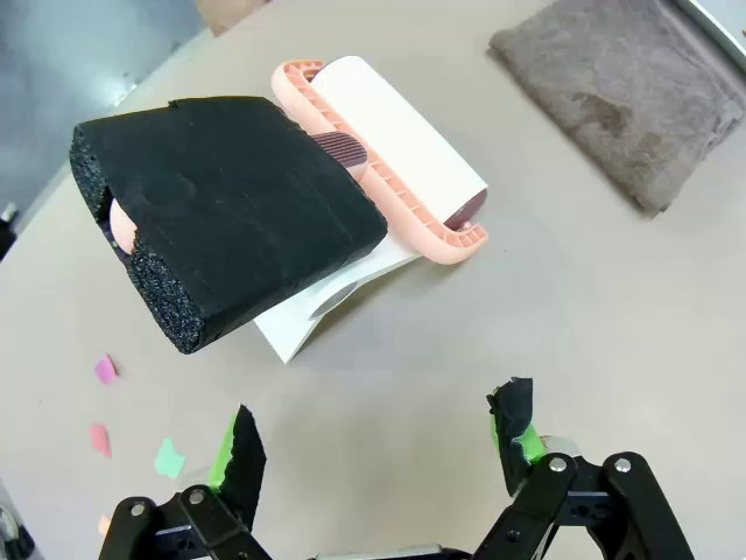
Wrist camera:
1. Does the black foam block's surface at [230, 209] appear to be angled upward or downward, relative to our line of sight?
upward
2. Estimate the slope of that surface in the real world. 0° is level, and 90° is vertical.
46 degrees
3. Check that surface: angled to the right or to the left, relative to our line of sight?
to the right
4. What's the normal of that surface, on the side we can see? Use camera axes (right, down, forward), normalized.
x=0.53, y=-0.50, z=-0.69
